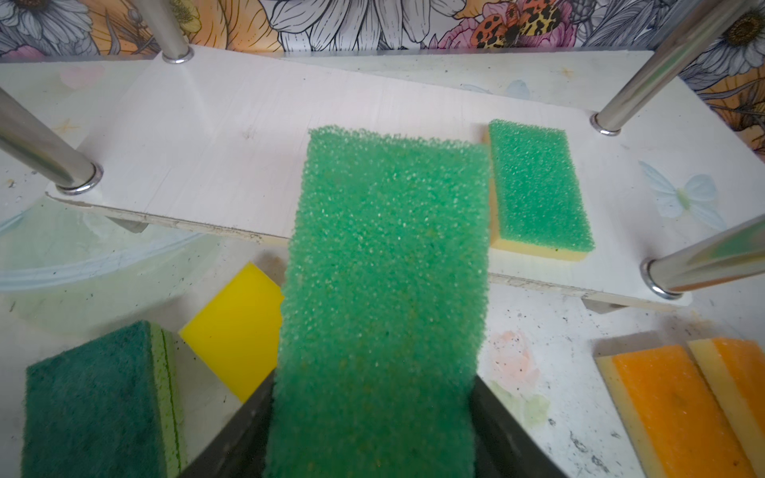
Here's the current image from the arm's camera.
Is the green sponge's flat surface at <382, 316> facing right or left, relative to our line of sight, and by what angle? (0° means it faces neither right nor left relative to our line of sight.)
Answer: right by 5°
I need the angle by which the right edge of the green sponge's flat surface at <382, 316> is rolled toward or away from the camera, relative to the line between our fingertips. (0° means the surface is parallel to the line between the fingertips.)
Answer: away by 2°
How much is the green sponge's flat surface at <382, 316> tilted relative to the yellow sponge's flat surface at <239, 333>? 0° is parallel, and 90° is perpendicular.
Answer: 15°
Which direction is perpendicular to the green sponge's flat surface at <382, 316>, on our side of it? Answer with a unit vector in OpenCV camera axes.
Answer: (0.08, -0.20, -0.98)
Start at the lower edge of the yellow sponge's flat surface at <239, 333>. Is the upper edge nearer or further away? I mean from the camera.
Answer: further away
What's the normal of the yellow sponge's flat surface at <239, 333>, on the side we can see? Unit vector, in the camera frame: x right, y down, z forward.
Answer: (0.09, -0.45, -0.89)
